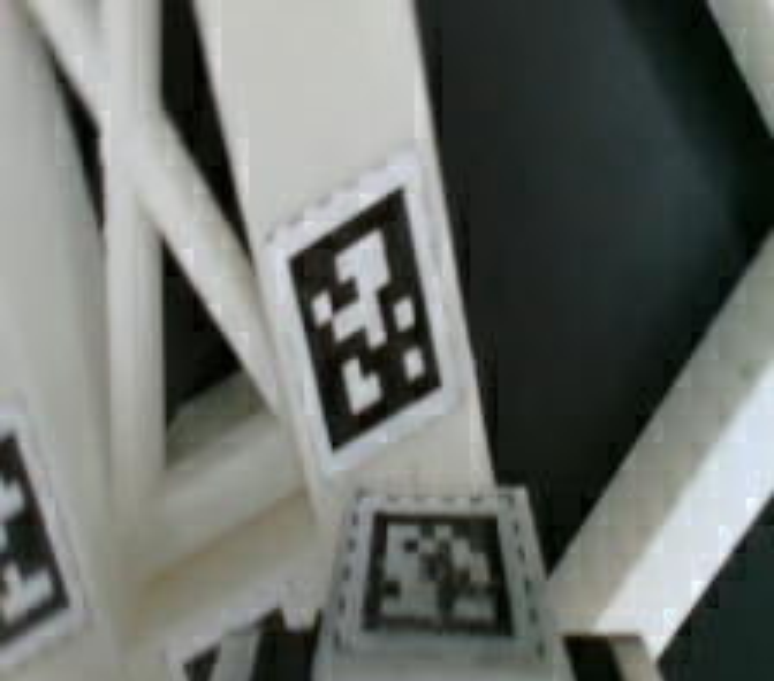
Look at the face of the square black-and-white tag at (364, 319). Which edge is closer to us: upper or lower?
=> Upper.
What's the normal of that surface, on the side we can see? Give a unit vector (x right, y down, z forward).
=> x=-0.03, y=0.27, z=-0.96
